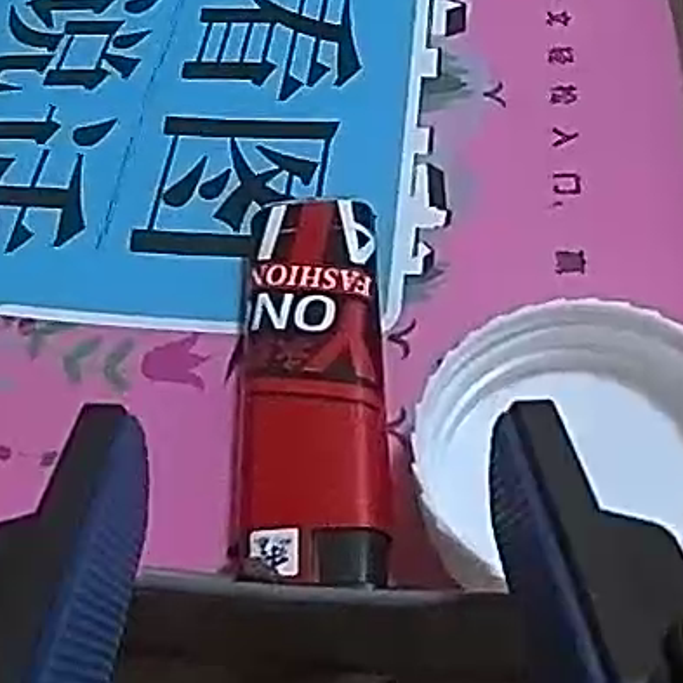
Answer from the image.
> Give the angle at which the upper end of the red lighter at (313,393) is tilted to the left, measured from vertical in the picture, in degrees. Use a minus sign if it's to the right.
-1
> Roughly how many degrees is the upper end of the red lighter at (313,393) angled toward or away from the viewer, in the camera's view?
Away from the viewer by 33°
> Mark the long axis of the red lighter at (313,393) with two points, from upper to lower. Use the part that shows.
(317,198) and (309,587)
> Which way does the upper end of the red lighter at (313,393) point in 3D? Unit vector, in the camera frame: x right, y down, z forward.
[0.00, -0.82, 0.57]
